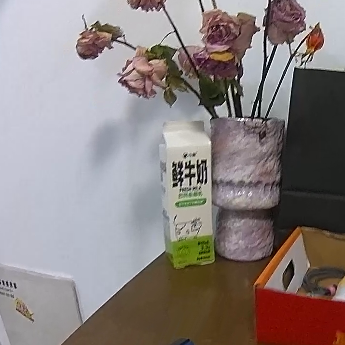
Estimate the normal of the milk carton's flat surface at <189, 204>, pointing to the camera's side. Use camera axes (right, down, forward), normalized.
(0.19, 0.12, -0.97)

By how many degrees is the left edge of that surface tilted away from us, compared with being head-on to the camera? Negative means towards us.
-14

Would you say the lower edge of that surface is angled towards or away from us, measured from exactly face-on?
away

